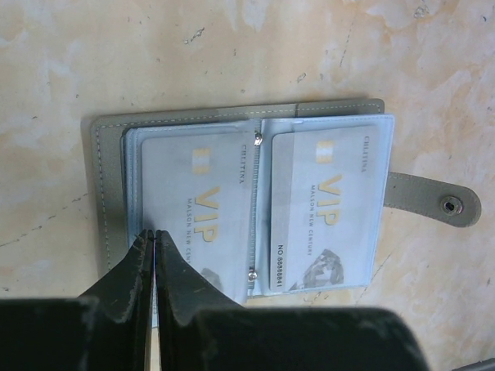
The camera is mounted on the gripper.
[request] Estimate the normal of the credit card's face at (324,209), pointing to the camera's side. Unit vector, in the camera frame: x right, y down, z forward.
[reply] x=0.41, y=0.23, z=-0.88
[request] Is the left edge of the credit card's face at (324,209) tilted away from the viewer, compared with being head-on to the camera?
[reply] No.
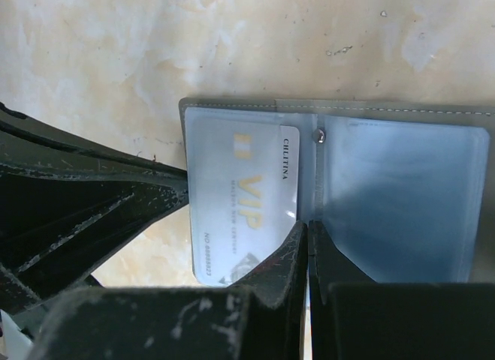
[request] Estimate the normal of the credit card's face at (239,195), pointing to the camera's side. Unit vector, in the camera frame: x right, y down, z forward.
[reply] x=-0.53, y=0.20, z=-0.83
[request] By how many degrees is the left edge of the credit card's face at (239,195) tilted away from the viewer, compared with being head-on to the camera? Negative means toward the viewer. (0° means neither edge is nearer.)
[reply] 34
